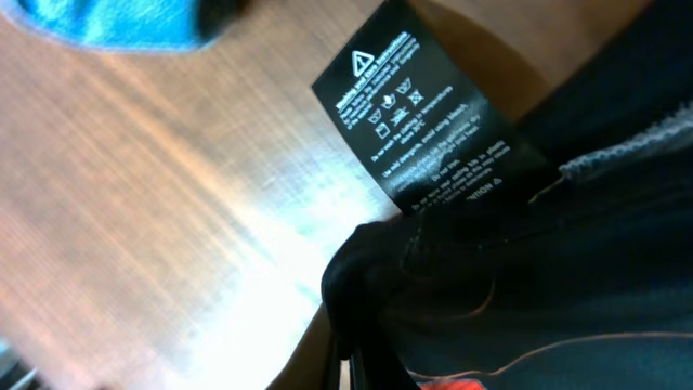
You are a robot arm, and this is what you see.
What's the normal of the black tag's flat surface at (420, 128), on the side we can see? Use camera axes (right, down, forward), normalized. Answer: [-0.37, 0.39, -0.84]
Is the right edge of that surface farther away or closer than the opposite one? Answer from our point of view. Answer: closer
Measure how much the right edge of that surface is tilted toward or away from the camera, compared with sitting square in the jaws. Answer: toward by 21 deg
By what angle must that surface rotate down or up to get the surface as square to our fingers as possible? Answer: turn it down by 1 deg
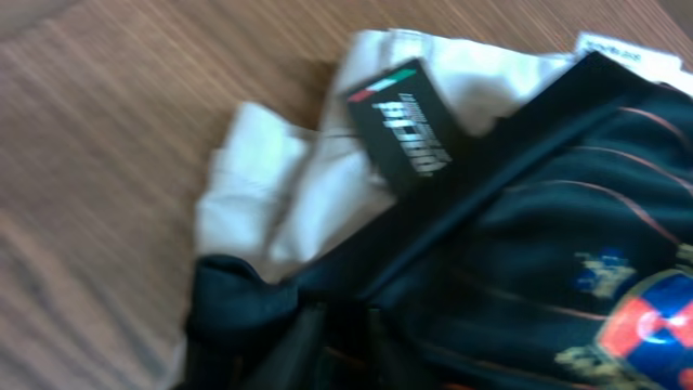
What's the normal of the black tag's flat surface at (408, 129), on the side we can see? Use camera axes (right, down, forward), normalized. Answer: [0.10, -0.22, -0.97]
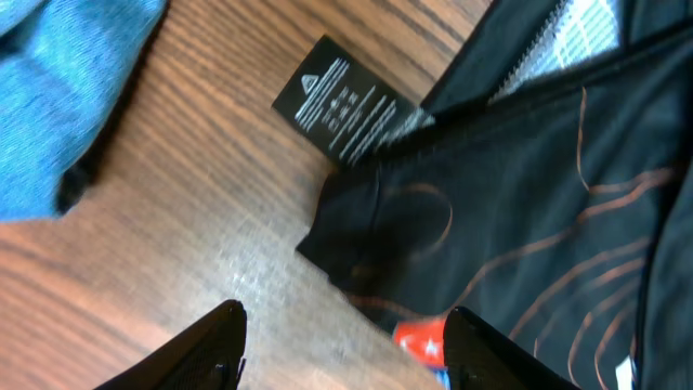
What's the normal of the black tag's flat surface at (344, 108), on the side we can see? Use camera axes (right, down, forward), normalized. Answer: [-0.08, 0.23, -0.97]
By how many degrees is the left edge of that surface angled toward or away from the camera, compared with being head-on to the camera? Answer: away by 5 deg
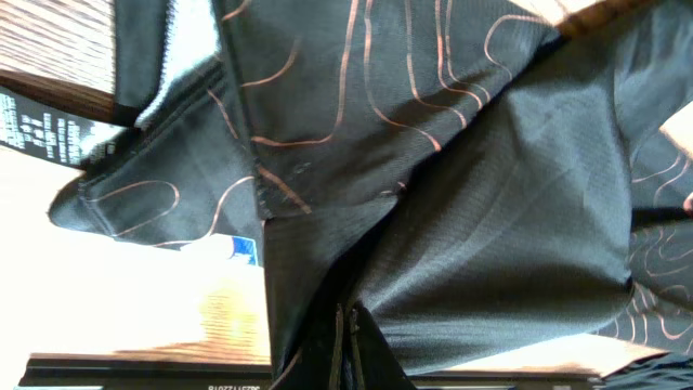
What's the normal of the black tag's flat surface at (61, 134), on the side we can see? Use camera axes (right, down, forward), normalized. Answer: [0.11, 0.71, -0.70]
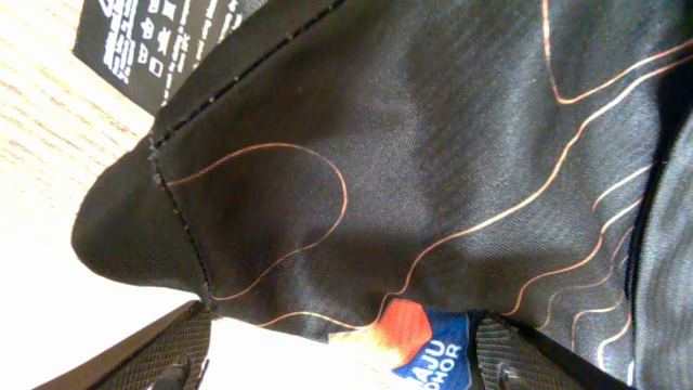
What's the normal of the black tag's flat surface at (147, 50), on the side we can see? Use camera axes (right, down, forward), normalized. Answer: [-0.03, 0.41, -0.91]
